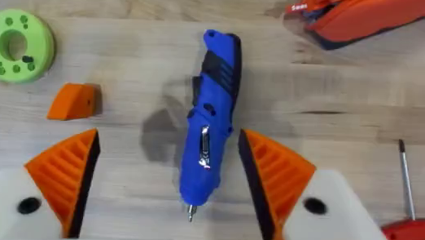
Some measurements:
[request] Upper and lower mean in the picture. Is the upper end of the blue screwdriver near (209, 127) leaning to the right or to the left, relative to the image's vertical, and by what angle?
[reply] To the right by 11°
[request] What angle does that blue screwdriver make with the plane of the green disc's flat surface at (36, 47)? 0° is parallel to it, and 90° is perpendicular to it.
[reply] 3°
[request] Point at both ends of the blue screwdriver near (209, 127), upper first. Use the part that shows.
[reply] (227, 31) and (191, 221)
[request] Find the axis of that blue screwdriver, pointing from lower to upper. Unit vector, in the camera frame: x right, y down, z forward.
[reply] [0.19, -0.98, 0.01]
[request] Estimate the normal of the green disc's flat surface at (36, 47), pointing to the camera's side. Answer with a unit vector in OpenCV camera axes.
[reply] [0.07, 0.06, -1.00]
